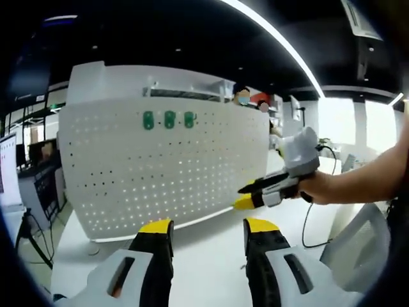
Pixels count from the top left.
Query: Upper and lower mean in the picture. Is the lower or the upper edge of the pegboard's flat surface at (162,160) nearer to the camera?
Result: upper
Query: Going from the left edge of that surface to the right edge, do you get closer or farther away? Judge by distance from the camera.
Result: farther away
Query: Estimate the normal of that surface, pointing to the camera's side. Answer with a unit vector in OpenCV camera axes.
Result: (0.51, 0.14, -0.85)
